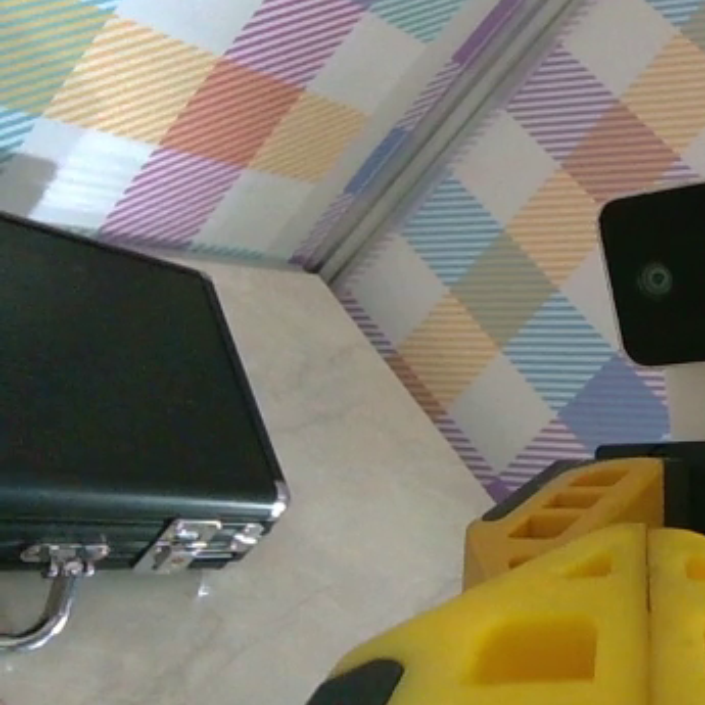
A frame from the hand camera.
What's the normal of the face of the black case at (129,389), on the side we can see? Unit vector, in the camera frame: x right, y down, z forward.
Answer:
x=0.58, y=-0.67, z=-0.46
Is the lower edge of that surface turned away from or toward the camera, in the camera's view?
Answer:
toward
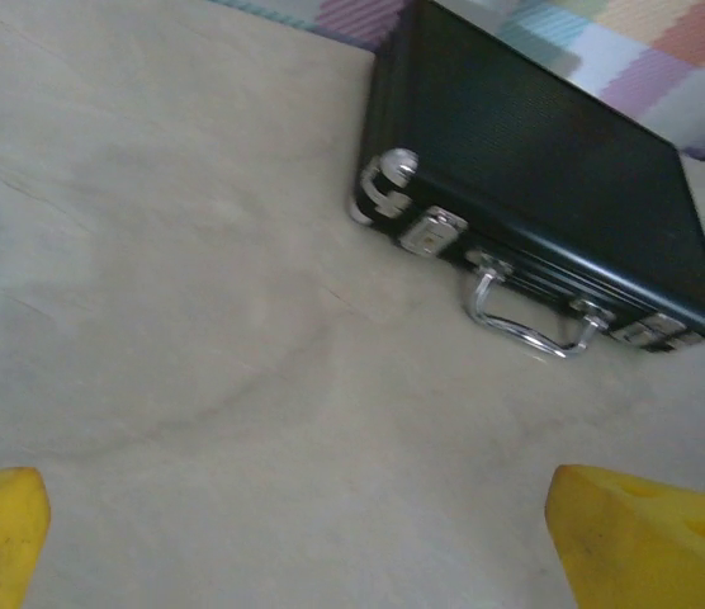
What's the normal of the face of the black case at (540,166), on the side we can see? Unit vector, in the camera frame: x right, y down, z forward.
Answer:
x=0.48, y=-0.41, z=-0.77
